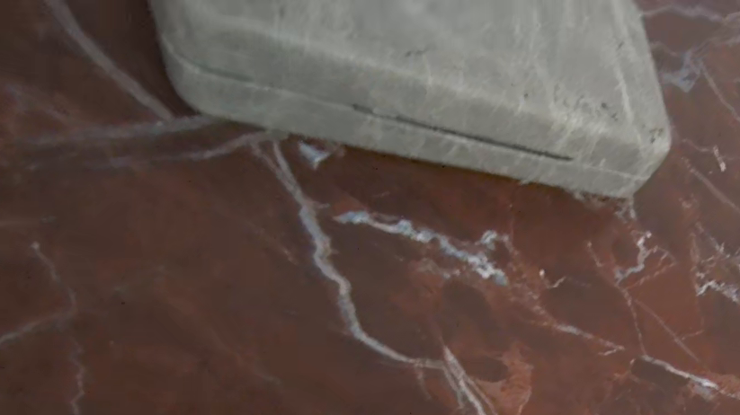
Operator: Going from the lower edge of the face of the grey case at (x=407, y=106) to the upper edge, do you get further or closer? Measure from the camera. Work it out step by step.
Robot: Normal (right, down, forward): (0.14, 0.80, -0.59)
Result: closer
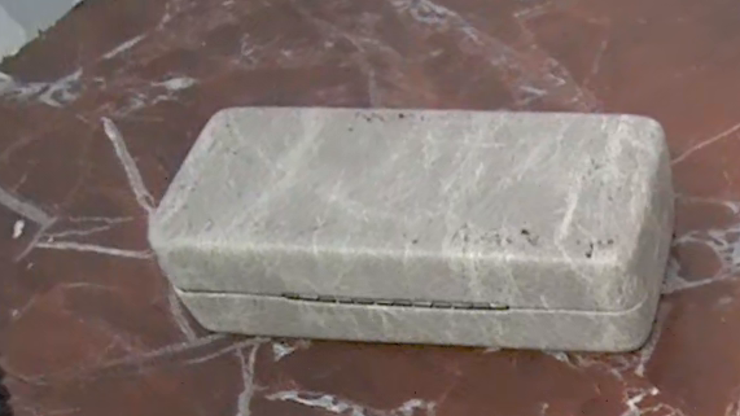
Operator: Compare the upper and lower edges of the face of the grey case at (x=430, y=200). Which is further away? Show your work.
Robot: Normal (right, down, forward): (-0.33, -0.78, -0.54)
Result: the upper edge
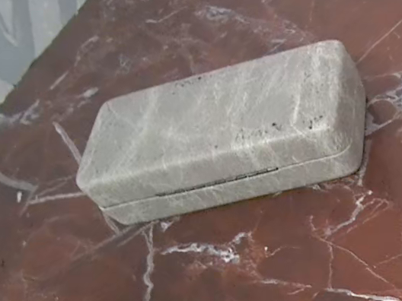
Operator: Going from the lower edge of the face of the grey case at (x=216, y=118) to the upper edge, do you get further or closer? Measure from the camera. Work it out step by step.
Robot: Normal (right, down, forward): (-0.57, -0.63, -0.53)
Result: further
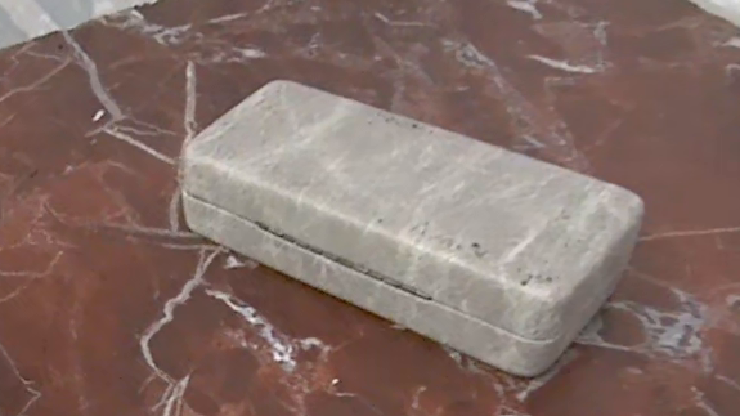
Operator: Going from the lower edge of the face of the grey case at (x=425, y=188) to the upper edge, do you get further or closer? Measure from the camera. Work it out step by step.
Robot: Normal (right, down, forward): (0.05, -0.83, -0.55)
Result: further
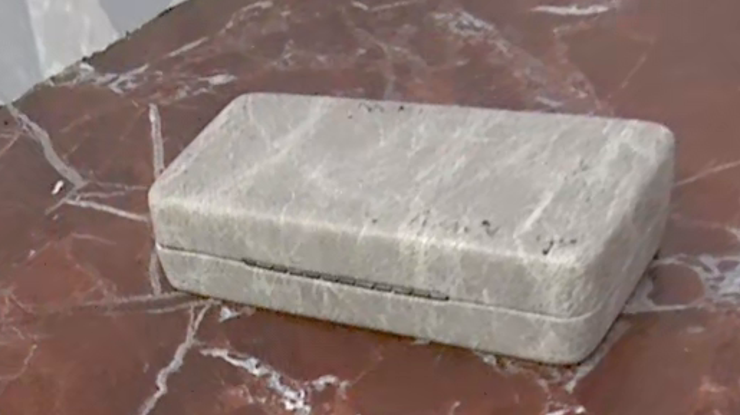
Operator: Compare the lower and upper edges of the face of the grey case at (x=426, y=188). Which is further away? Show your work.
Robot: Normal (right, down, forward): (-0.16, -0.85, -0.51)
Result: the upper edge
